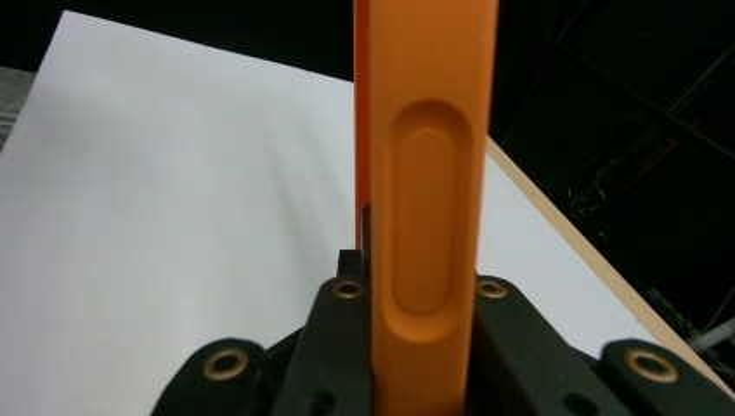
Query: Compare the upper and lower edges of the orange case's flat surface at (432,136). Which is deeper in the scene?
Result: lower
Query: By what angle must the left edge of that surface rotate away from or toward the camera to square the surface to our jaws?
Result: turn it toward the camera by 2 degrees
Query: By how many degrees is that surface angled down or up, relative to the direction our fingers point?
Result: down by 4 degrees
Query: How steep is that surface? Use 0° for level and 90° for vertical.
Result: 74 degrees
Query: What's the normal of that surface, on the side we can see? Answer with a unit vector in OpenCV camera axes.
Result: (-0.03, 0.37, -0.93)
